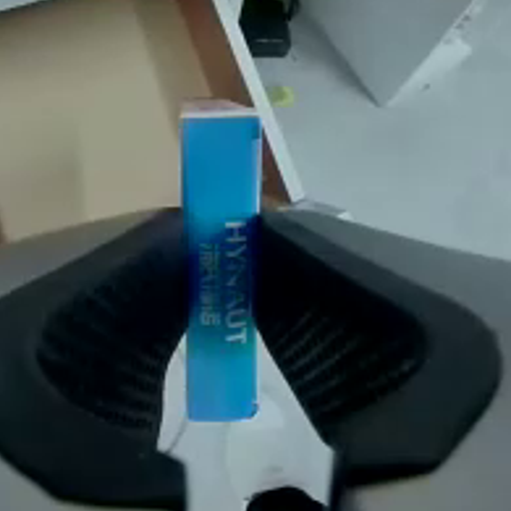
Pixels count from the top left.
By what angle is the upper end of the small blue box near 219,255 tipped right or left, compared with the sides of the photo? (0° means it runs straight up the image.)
Left by 1°
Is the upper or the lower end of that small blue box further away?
Lower
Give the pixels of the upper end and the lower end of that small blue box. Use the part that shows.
216,106 and 222,421
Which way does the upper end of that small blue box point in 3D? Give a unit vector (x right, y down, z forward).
(0.00, -0.88, -0.47)
